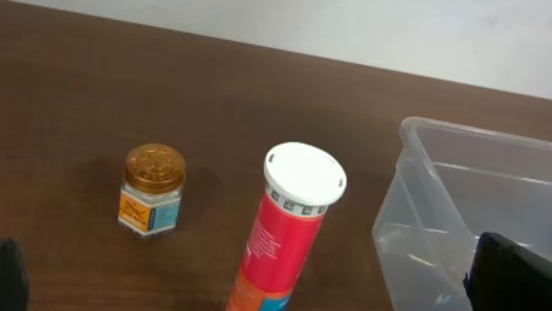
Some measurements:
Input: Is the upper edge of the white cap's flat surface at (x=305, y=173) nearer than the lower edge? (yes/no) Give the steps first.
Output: Normal (right, down, forward): x=0.16, y=-0.73, z=-0.67
Result: No.
